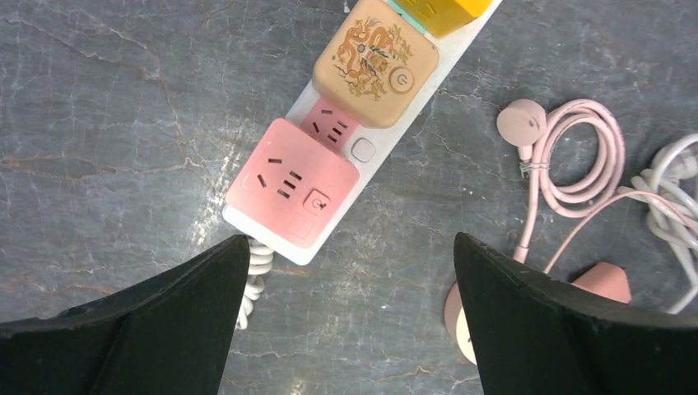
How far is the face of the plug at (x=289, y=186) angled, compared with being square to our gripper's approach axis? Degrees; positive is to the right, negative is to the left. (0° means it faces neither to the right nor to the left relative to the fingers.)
10
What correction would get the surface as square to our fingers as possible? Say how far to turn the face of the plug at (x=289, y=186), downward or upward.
turn it 38 degrees downward
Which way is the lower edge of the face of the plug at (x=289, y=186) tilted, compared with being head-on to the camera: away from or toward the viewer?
away from the viewer
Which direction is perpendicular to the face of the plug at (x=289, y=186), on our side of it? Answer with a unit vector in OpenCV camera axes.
x=0.12, y=0.21, z=-0.97
